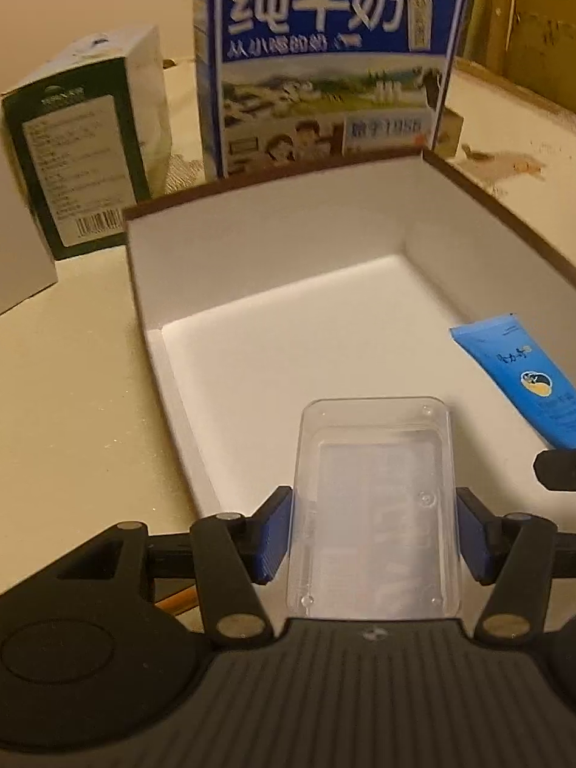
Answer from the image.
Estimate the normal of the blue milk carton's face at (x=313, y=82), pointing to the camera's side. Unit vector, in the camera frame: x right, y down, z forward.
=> [0.34, 0.75, -0.57]
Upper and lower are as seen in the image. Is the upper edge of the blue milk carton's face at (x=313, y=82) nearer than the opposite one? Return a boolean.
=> true
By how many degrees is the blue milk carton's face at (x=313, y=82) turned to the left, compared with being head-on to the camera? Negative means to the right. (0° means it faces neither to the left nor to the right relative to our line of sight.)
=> -21
